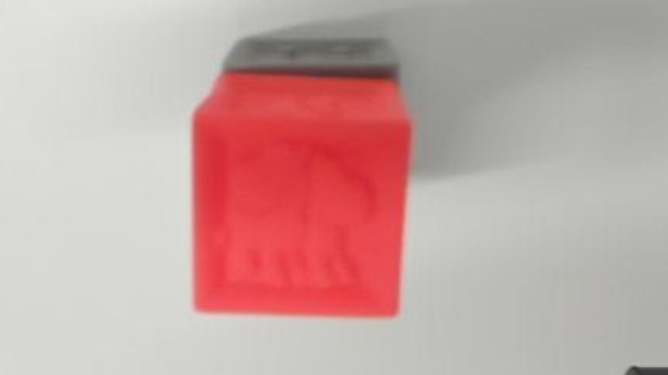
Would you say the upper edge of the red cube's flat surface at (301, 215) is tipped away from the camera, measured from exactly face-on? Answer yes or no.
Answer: no
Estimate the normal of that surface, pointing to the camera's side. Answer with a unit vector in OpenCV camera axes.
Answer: x=0.02, y=0.26, z=-0.97
